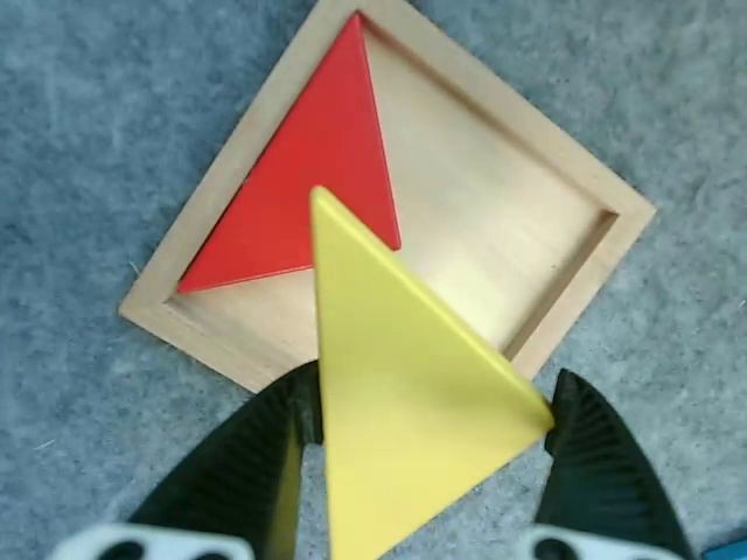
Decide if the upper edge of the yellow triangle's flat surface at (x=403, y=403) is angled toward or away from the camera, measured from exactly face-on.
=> toward
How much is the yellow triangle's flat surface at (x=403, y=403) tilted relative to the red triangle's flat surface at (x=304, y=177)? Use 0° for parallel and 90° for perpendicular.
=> 16 degrees
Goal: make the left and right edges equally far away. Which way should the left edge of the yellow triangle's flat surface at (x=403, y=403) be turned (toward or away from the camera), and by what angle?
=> turn it toward the camera by 3 degrees
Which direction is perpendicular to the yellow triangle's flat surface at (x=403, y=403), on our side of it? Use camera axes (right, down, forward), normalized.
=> x=-0.09, y=0.39, z=-0.92
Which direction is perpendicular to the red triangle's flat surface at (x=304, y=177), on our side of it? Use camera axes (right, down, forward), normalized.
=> x=0.08, y=0.19, z=-0.98
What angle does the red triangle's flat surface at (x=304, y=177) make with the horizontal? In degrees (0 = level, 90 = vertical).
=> 1 degree
